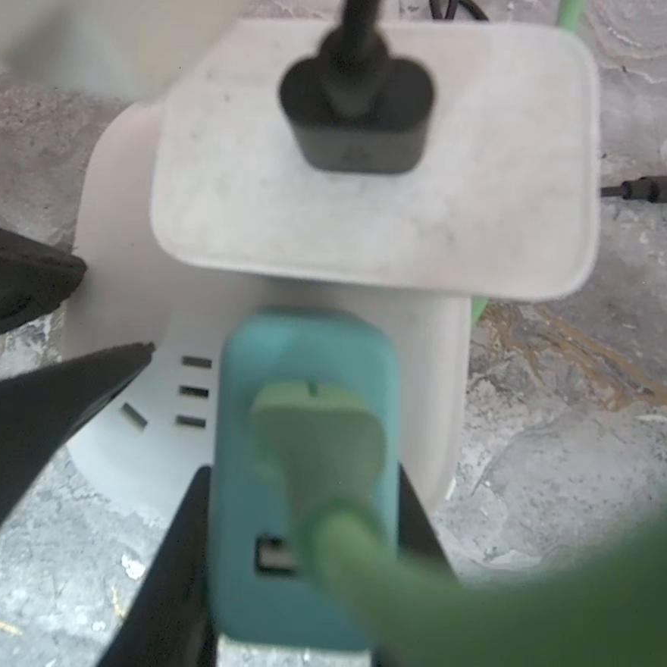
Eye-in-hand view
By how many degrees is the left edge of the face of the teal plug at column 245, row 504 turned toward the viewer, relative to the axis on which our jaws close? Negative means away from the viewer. -5
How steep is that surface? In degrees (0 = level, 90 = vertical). 5°
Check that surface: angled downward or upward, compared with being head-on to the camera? down
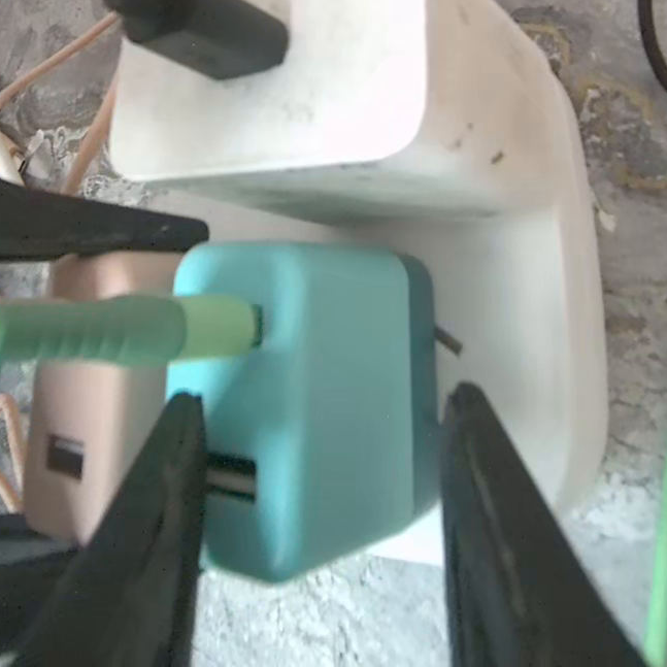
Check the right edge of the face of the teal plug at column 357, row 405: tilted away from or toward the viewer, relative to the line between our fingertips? away
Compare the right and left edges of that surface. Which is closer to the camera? left
